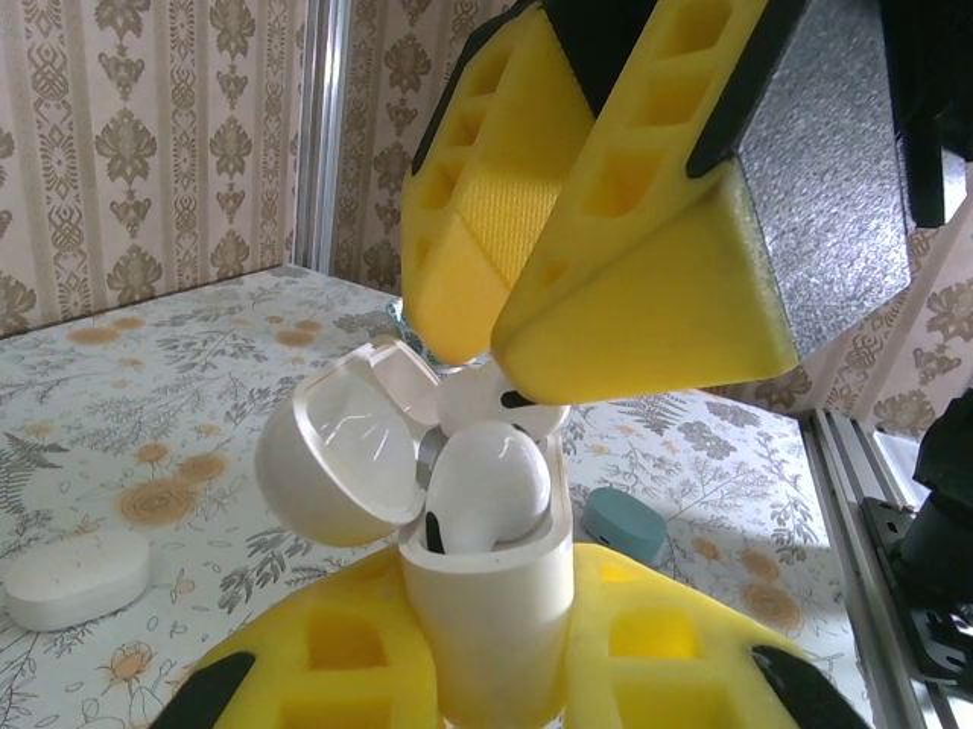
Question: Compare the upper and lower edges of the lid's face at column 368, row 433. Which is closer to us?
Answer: The lower edge

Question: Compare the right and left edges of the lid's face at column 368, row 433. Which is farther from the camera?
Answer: The right edge

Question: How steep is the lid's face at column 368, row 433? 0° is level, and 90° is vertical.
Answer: 35 degrees

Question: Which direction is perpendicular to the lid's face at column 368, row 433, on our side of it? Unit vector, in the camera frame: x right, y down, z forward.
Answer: x=0.71, y=-0.61, z=-0.34

